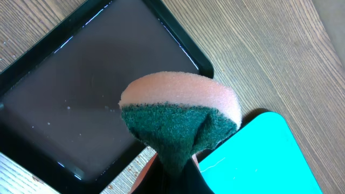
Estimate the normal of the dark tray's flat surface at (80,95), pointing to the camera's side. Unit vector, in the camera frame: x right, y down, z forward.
[0.25, 0.12, -0.96]
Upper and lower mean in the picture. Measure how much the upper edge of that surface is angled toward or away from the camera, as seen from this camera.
6 degrees toward the camera
